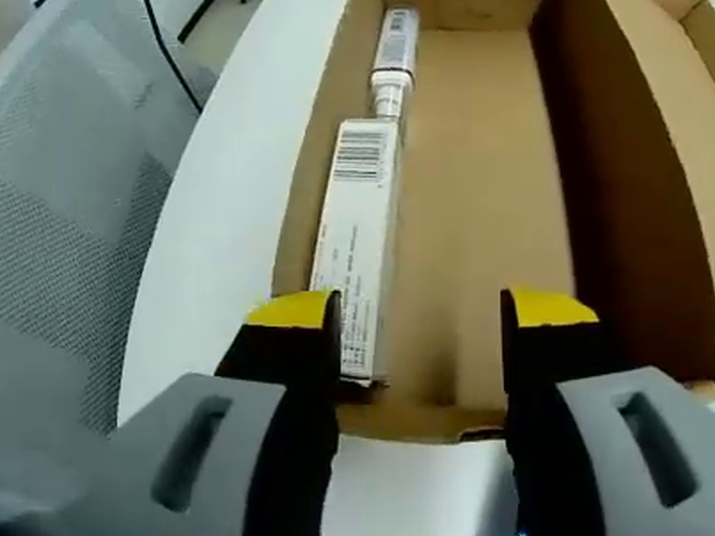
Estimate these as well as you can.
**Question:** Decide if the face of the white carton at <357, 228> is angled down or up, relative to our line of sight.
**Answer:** up

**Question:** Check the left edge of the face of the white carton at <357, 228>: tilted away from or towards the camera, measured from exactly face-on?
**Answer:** away

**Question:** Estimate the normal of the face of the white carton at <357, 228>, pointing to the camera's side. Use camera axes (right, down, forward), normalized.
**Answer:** (-0.19, -0.27, -0.94)

